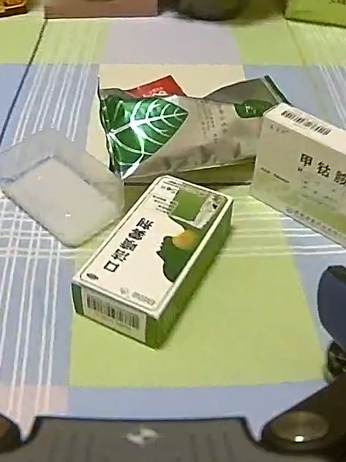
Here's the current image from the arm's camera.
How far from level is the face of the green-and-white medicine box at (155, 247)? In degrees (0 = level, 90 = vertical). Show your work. Normal (right, down, forward): [0.06, -0.71, -0.70]
Up: [0.06, -0.67, -0.74]
Result: 3°
